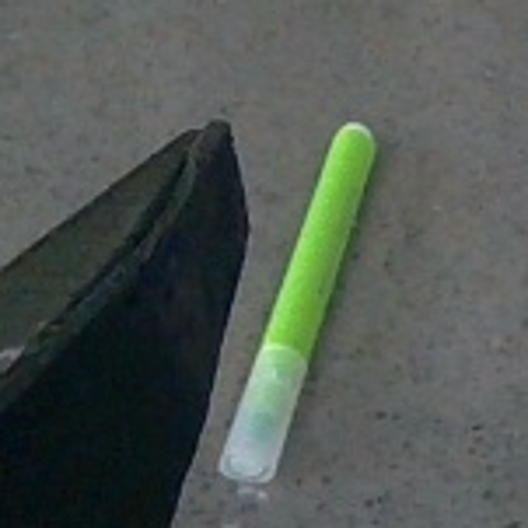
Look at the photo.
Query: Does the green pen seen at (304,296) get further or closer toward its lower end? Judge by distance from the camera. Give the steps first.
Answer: Ends: lower (242,482); upper (361,125)
Axis, upper to lower (right, down, forward): (-0.25, 0.73, -0.64)
Result: Closer
